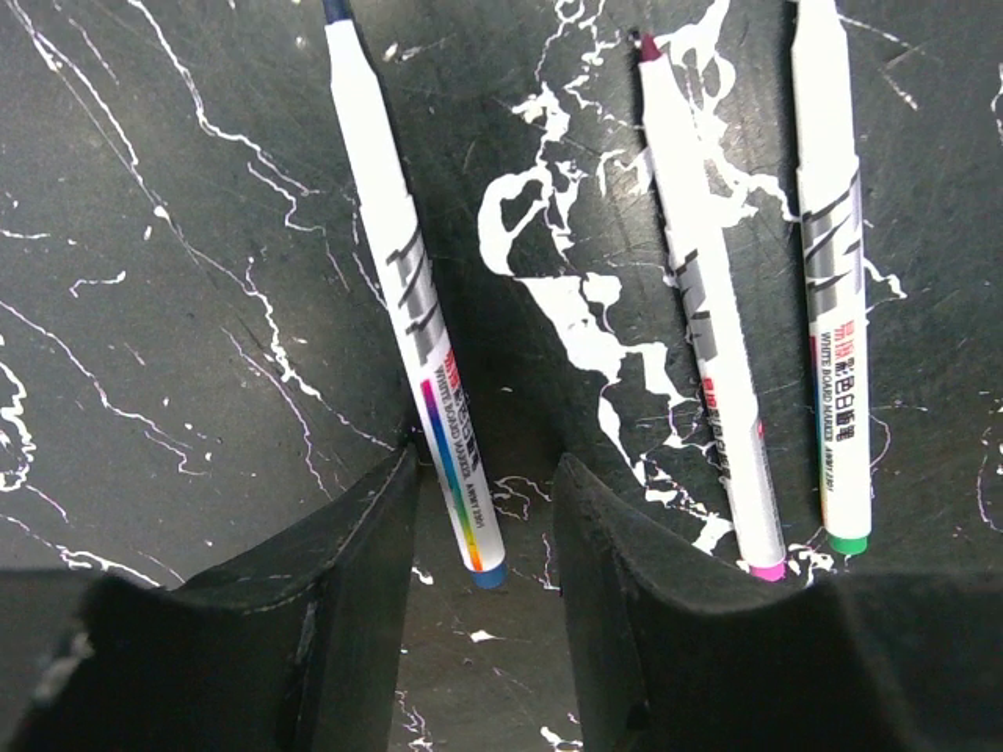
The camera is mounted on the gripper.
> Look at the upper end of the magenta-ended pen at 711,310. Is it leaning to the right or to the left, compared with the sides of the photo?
To the left.
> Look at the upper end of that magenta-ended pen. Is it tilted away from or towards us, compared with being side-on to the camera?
Towards us.
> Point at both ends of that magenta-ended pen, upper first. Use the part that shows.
645,35 and 772,581
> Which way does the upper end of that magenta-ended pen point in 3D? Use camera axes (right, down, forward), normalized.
[-0.35, -0.83, -0.44]
